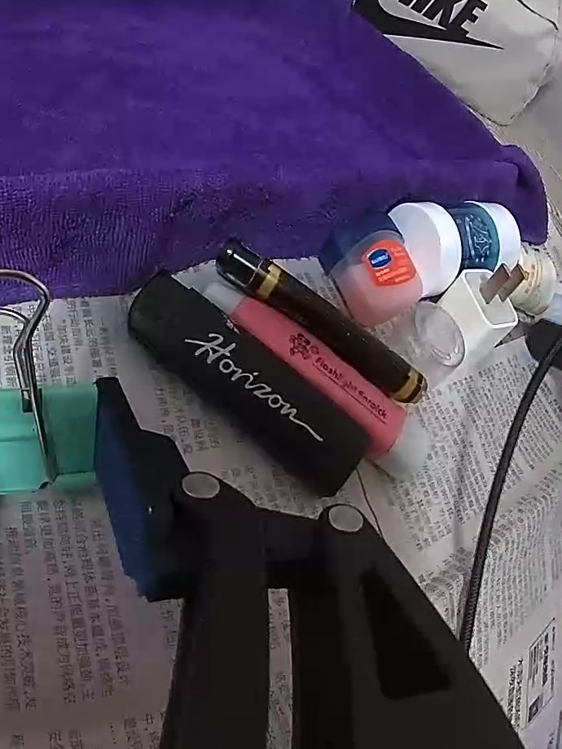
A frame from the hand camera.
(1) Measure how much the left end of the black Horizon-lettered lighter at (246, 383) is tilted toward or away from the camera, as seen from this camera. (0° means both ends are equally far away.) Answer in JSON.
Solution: {"direction": "toward", "degrees": 3}
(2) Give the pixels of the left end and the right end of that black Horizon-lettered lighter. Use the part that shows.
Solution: (138, 293) and (350, 475)
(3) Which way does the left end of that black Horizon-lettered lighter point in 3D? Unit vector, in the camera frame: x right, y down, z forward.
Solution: (-0.77, -0.63, -0.09)
